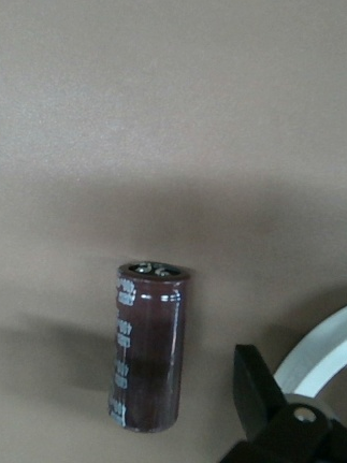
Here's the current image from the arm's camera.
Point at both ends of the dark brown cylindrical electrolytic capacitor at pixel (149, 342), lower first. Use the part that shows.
(145, 432) and (152, 262)
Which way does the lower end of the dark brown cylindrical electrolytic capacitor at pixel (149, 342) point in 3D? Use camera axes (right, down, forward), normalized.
[-0.05, 0.99, 0.13]
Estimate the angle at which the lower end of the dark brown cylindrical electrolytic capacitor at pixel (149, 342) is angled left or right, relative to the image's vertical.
3° left
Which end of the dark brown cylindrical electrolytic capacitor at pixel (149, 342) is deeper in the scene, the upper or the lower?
lower
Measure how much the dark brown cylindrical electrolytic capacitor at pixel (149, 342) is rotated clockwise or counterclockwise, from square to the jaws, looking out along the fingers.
4° clockwise
